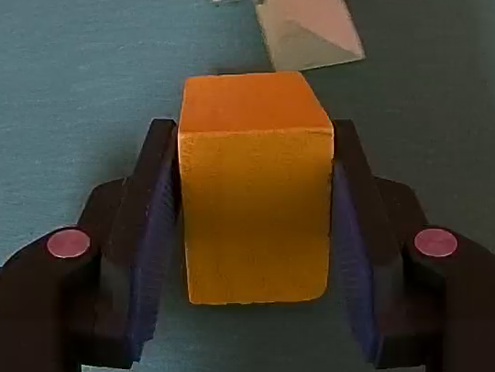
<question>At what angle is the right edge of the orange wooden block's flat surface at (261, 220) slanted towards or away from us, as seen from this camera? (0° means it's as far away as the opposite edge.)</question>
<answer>Away by 4 deg.</answer>
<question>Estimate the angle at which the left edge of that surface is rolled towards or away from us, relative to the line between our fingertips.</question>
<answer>Towards by 3 deg.</answer>
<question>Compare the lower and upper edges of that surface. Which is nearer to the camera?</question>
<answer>Upper.</answer>
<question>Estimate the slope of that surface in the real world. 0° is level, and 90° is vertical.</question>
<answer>50 deg.</answer>
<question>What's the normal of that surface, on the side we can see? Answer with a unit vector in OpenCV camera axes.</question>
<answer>(0.04, 0.49, -0.87)</answer>
